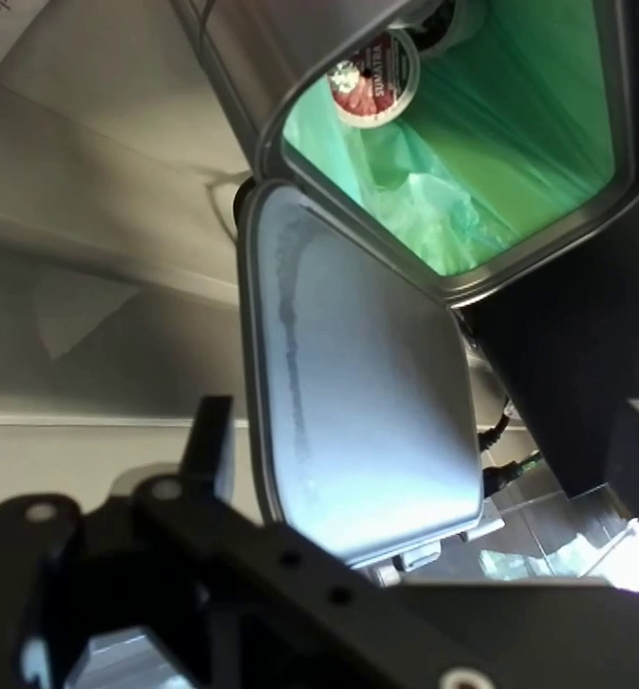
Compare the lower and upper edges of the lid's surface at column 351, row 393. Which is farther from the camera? Upper.
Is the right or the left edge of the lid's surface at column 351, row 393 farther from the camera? Right.
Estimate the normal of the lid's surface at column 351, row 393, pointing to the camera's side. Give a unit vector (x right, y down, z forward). [0.90, -0.18, -0.41]
